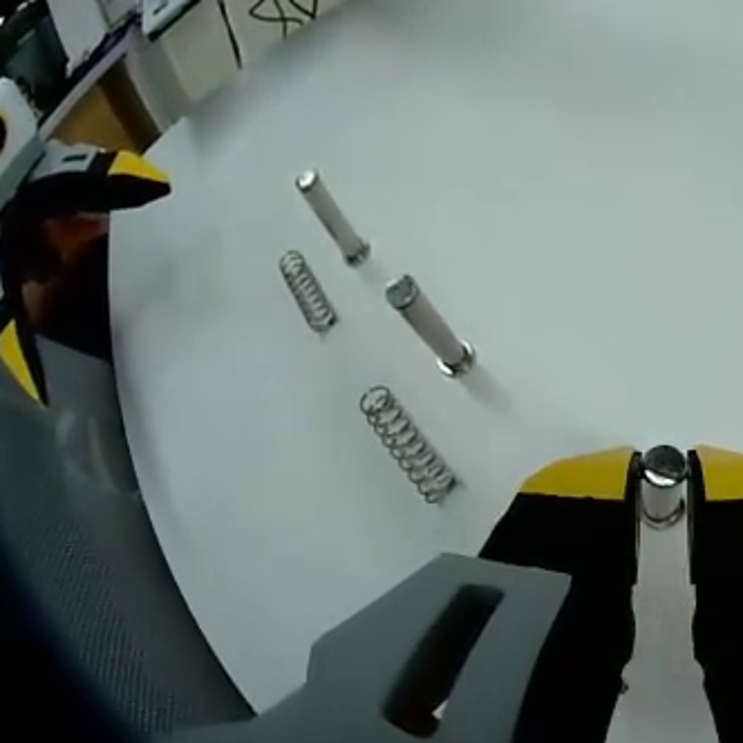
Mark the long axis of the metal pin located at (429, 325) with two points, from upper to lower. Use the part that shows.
(393, 280) and (466, 369)

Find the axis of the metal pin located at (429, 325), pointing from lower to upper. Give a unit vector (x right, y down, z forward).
(-0.48, -0.36, -0.80)

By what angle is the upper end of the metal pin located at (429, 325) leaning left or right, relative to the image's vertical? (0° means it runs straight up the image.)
40° left

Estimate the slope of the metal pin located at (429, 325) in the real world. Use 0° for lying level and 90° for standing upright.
89°

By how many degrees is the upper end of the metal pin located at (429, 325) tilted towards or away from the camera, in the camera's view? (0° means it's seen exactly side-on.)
55° towards the camera

